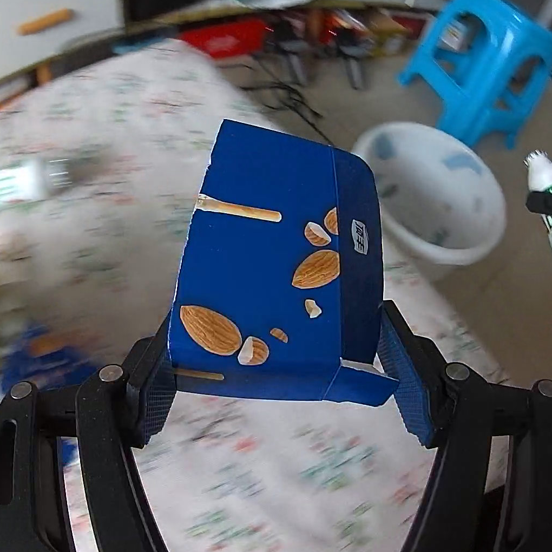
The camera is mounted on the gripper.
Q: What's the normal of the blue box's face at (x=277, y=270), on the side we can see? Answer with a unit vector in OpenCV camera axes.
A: x=0.22, y=-0.38, z=-0.90
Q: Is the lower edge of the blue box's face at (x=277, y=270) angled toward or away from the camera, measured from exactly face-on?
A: toward the camera
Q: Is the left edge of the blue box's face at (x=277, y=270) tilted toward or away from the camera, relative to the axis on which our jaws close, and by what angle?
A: 13° toward the camera
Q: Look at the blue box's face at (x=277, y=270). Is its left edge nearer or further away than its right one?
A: nearer
